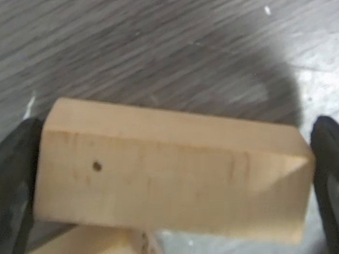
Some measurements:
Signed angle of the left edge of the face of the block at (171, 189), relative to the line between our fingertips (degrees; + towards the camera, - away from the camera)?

1

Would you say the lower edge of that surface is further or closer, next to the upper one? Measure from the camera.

further

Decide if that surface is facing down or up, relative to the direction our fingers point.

up

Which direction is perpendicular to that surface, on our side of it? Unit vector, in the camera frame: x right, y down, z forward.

[0.03, 0.45, -0.89]

